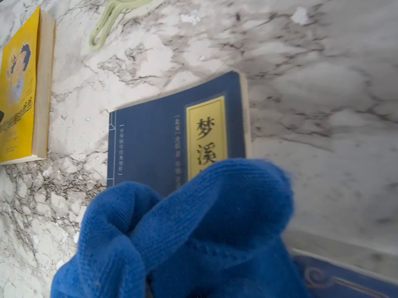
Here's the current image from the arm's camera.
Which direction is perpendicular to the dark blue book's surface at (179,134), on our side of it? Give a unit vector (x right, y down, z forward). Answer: [-0.32, -0.23, -0.92]
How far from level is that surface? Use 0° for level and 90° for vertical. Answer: 4 degrees
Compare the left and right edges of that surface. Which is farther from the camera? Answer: Left
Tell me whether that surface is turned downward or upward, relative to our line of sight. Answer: Up
